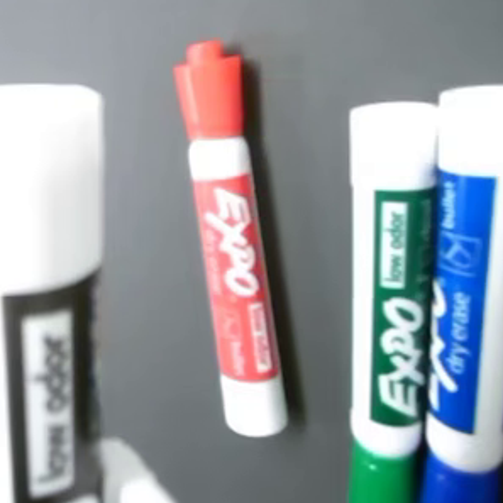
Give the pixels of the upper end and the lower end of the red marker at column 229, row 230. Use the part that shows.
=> column 202, row 42 and column 259, row 436
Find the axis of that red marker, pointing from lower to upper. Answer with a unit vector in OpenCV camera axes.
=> [-0.11, -0.96, -0.25]
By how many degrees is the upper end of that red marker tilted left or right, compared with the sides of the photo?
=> 8 degrees left
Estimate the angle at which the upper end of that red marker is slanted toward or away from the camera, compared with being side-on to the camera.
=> 13 degrees toward
